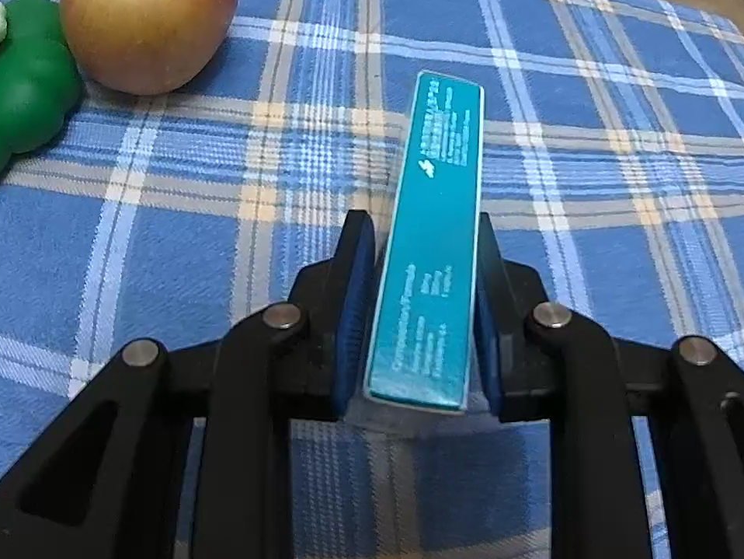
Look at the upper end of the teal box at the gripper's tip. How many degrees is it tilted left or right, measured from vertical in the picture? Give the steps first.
Ends: upper x=450, y=73; lower x=414, y=408
Result: 6 degrees right
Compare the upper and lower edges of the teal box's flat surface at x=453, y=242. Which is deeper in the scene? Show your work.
Normal (right, down, forward): x=0.06, y=-0.43, z=-0.90
Result: Upper
